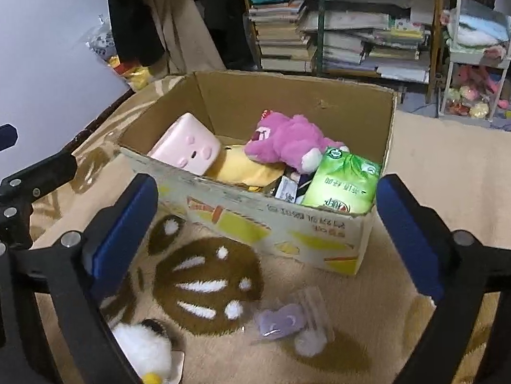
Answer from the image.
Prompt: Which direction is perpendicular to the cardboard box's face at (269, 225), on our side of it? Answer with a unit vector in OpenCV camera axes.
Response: x=-0.43, y=0.77, z=-0.47

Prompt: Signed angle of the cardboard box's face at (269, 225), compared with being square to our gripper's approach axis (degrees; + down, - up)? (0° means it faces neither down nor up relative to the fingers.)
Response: 25

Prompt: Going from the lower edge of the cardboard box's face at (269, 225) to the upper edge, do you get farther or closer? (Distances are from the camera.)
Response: closer

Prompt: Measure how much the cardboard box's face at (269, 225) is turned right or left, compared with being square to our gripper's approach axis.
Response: 26 deg left

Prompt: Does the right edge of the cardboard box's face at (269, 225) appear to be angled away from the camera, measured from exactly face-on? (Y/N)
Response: N

